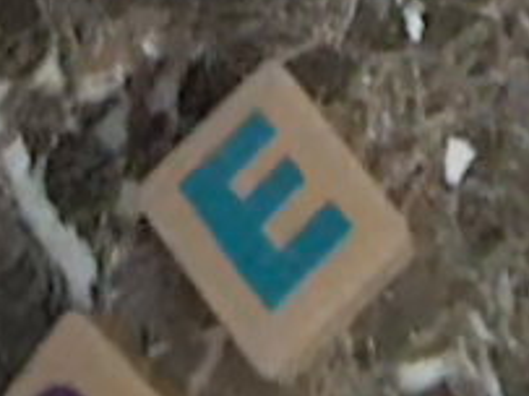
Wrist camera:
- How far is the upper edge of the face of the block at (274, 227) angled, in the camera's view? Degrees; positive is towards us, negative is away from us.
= -5
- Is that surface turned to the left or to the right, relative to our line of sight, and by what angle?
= Left by 4°
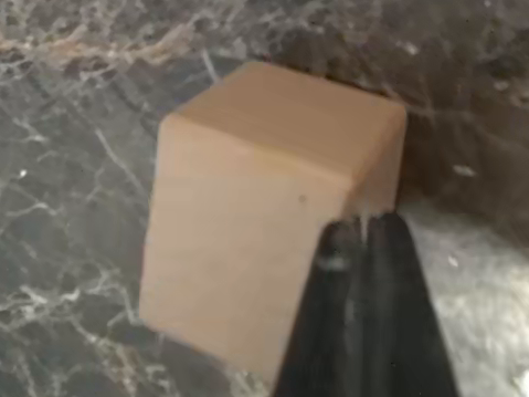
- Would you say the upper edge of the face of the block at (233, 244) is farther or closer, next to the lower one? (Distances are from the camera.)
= Closer
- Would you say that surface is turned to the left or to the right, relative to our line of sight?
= Left
